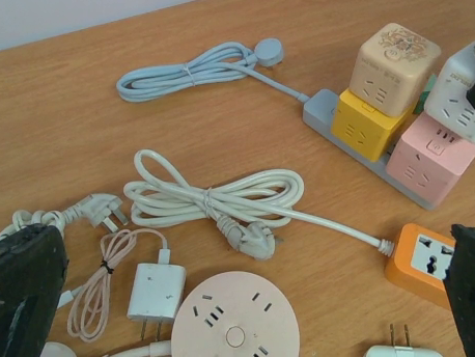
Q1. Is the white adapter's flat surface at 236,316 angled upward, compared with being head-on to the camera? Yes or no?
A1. yes

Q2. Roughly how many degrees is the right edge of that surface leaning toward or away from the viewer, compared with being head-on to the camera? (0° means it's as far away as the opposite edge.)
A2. 2° toward

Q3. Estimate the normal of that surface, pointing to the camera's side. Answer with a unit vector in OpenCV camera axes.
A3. x=-0.03, y=-0.49, z=-0.87

